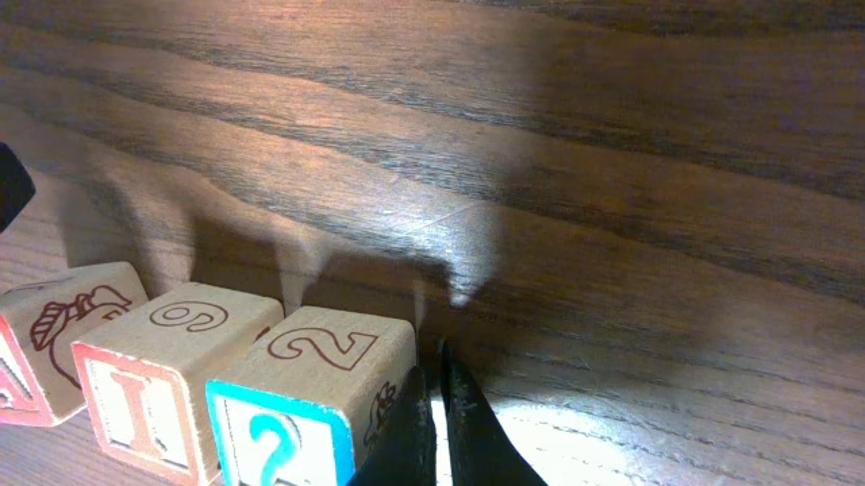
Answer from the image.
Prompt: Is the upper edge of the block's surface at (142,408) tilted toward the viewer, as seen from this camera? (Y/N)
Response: Y

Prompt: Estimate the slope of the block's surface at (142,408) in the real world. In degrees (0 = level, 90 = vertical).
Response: 1°.

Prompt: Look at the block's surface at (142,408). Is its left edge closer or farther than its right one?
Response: Farther.

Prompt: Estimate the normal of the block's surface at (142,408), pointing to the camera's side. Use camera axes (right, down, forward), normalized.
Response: (-0.29, 0.30, -0.91)

